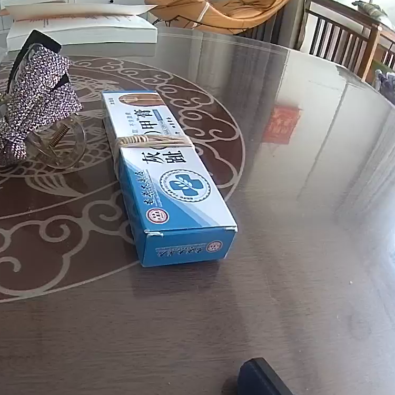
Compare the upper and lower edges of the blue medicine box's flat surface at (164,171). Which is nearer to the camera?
Lower
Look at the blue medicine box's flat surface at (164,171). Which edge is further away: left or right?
Right
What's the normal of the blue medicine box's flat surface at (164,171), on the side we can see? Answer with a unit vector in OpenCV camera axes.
[0.22, -0.75, -0.62]
